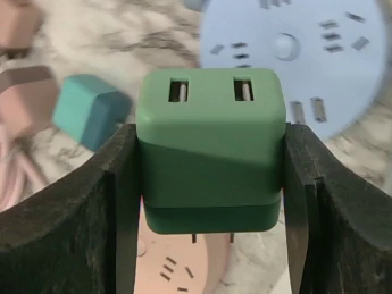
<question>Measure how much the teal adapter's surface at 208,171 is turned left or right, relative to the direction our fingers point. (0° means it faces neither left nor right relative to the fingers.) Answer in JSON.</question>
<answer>{"direction": "right", "degrees": 1}</answer>
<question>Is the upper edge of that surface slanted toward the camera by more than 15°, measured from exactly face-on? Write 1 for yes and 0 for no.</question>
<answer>1</answer>
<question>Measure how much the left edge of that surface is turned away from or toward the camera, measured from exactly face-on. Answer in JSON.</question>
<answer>{"direction": "away", "degrees": 2}</answer>
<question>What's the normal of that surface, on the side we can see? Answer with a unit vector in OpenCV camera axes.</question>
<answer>[-0.05, 0.60, -0.80]</answer>
